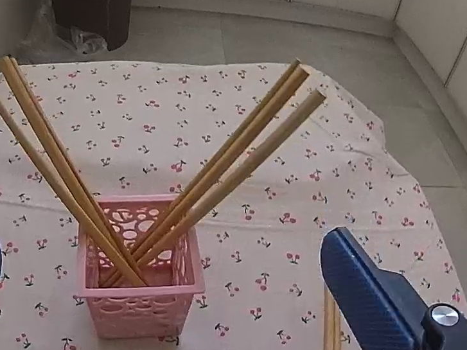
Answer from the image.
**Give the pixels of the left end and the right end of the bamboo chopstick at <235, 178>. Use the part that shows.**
<145, 258> and <321, 93>

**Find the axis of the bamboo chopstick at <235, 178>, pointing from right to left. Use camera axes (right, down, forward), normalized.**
(-0.65, 0.62, 0.44)

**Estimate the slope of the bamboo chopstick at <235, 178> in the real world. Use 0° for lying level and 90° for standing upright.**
57 degrees

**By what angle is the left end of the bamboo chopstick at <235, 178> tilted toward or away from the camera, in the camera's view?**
29 degrees away

